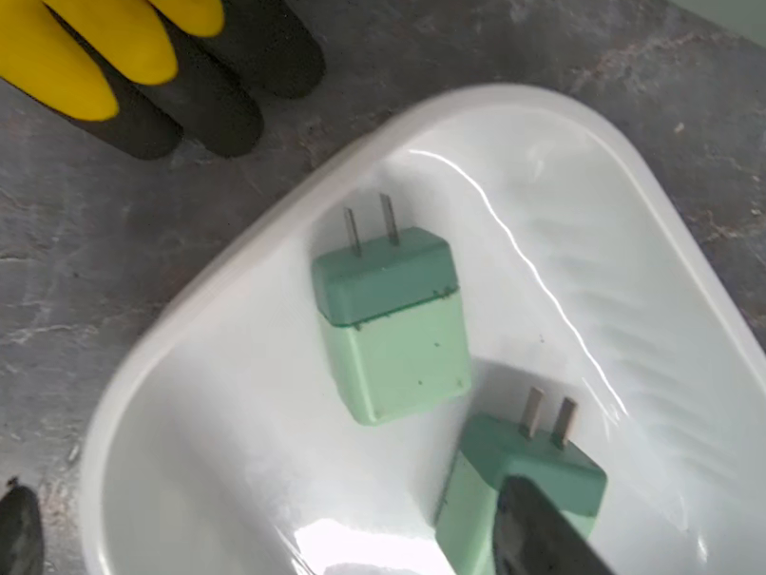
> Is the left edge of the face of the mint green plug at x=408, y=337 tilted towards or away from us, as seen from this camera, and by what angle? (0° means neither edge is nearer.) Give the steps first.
Normal (right, down, forward): x=0.35, y=0.23, z=-0.91
Result: Towards us by 23 degrees
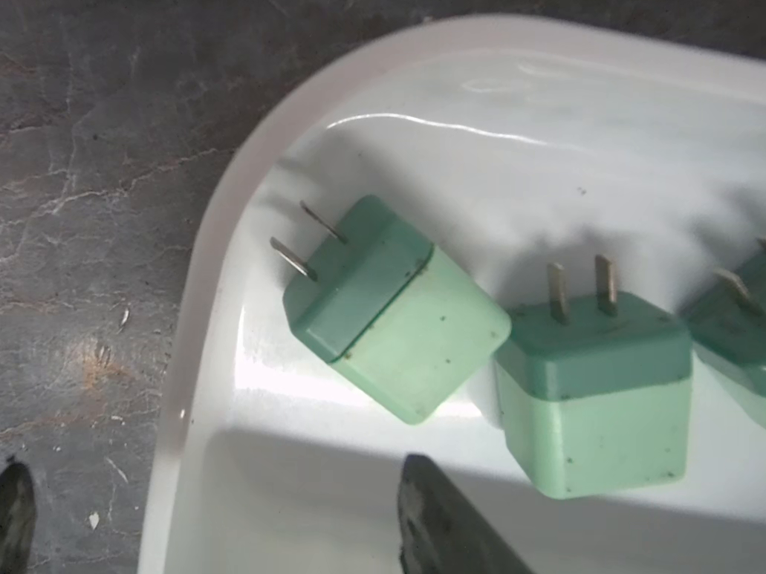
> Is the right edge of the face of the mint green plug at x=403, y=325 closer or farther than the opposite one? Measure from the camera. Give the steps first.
Normal (right, down, forward): x=0.26, y=0.32, z=-0.91
Result: Farther
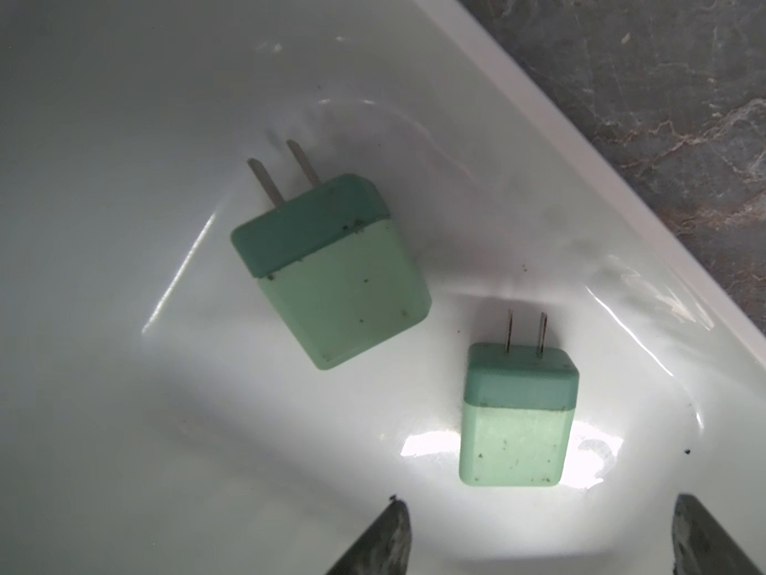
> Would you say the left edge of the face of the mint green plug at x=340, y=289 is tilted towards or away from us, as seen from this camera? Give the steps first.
Normal (right, down, forward): x=-0.19, y=0.14, z=-0.97
Result: Away from us
